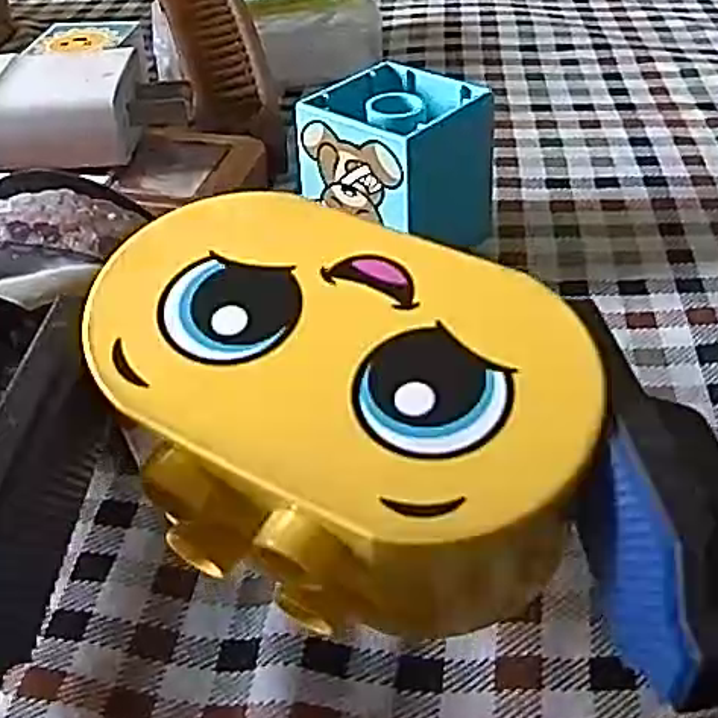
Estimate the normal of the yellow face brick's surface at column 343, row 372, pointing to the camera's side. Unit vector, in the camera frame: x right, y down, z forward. (-0.06, -0.57, -0.82)
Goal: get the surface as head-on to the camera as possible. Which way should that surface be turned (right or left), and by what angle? Turn it right by 5 degrees.
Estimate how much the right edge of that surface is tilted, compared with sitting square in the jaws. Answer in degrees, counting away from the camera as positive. -5
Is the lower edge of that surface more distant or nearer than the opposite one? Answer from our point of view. Nearer.
